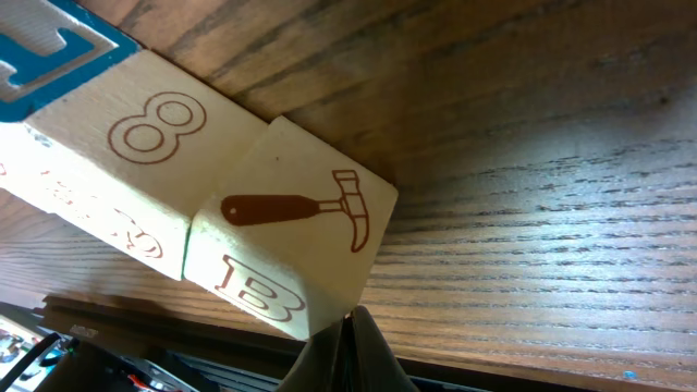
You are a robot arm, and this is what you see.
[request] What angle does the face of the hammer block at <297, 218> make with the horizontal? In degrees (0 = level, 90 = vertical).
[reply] 80 degrees
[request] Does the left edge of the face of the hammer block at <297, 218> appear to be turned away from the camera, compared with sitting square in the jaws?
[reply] nope
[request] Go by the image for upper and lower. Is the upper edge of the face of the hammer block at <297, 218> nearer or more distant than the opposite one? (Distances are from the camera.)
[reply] more distant
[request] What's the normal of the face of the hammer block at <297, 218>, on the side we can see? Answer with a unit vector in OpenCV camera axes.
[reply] [0.33, -0.39, -0.86]
